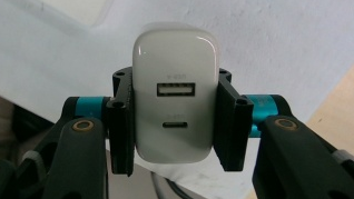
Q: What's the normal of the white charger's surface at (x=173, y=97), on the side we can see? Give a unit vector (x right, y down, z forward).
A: x=0.12, y=0.32, z=-0.94
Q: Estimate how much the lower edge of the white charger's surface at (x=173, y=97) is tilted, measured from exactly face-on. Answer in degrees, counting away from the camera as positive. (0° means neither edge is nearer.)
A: 18
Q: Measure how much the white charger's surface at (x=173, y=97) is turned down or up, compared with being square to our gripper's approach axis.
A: 2 degrees up
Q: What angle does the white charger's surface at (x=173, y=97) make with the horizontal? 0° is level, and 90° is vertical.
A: 2 degrees
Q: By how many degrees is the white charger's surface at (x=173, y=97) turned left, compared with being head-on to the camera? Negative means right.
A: -7
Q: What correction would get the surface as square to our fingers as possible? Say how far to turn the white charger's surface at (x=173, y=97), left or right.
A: 0 degrees
